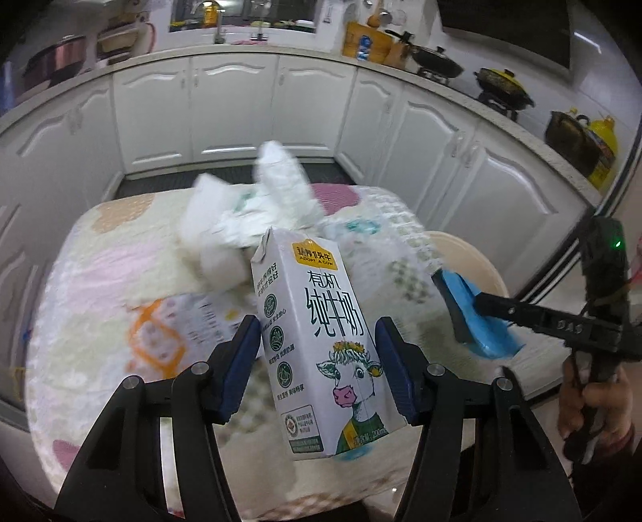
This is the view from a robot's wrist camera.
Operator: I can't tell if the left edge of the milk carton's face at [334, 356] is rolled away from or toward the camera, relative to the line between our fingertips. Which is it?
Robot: Toward.
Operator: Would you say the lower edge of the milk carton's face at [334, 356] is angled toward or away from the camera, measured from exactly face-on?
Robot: Toward.
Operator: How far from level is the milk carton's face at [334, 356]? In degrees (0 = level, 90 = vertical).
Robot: 17 degrees.
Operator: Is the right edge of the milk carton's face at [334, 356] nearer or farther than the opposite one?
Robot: Farther.
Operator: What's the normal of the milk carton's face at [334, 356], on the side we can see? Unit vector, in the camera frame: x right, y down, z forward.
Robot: x=0.48, y=-0.61, z=-0.63
